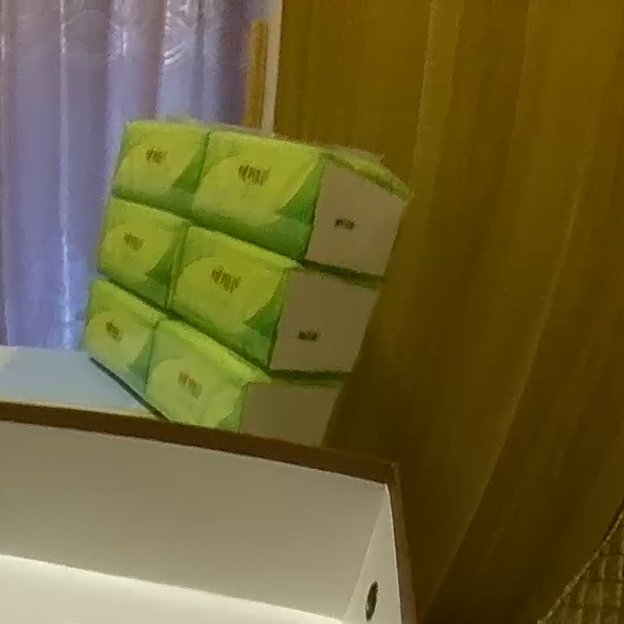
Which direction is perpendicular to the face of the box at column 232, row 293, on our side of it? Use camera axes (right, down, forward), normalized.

(-0.69, -0.10, -0.72)

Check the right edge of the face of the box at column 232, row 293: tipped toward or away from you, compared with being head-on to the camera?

toward

